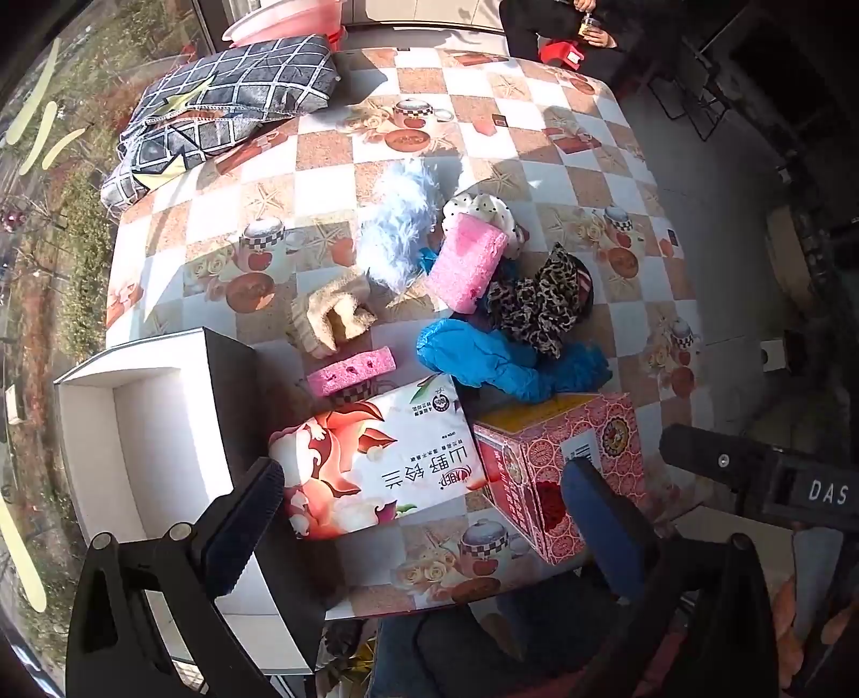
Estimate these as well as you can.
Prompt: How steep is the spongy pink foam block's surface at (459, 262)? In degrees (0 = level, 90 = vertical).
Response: 58 deg

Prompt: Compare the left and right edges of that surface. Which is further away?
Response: left

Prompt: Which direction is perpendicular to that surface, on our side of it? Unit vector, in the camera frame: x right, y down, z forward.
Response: [-0.76, 0.00, -0.65]

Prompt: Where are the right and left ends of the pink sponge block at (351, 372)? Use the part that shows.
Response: (392, 356) and (310, 387)

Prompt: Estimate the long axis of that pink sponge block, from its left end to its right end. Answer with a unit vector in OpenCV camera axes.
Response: [0.92, -0.34, 0.19]

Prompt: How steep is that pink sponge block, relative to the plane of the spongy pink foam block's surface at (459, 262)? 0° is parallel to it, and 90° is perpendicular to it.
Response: 55 deg

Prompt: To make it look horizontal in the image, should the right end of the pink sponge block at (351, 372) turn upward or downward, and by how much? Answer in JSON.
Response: {"turn": "down", "degrees": 21}

